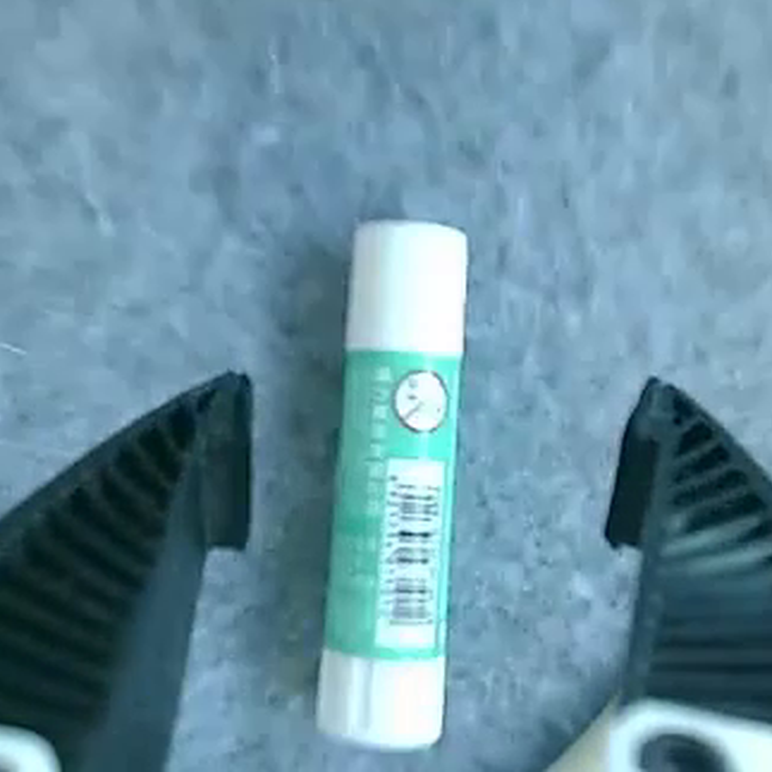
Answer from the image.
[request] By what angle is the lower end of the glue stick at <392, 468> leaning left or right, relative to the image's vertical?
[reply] Left by 4 degrees.
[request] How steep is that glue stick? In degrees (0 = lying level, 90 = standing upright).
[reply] 2 degrees.
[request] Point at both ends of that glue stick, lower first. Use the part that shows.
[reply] <373, 747> and <409, 222>
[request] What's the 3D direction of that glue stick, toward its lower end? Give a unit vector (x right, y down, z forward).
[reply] x=-0.08, y=0.99, z=-0.12
